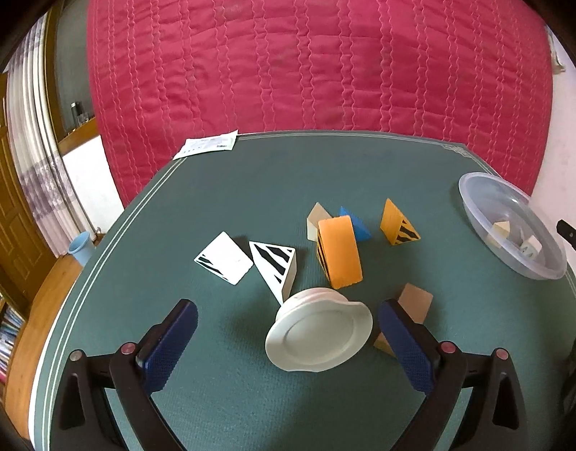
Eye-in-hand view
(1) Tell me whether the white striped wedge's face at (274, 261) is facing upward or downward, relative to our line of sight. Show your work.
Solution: Normal (right, down, forward): [-0.07, -0.74, -0.67]
Result: up
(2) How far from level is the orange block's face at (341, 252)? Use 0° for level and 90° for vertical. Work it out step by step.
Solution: Normal (right, down, forward): [0.10, -0.08, -0.99]
Up: [-0.07, -0.75, -0.66]
Result: 45°
